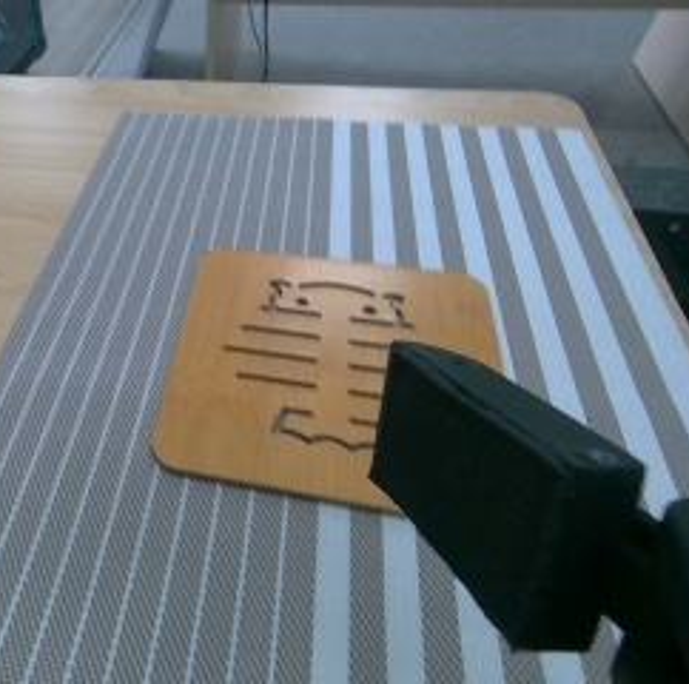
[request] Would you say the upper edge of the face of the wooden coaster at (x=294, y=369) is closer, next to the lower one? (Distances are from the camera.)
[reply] Nope
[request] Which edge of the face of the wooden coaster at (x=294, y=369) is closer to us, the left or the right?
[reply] The left edge
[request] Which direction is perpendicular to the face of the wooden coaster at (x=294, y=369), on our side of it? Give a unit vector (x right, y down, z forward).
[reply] [0.18, -0.68, -0.71]
